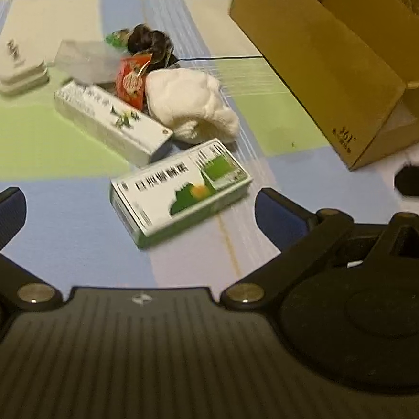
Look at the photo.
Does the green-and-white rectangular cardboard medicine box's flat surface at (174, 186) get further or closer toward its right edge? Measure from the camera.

Further.

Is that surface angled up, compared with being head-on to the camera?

Yep.

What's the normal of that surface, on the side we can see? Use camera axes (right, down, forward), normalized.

x=0.27, y=-0.48, z=-0.84

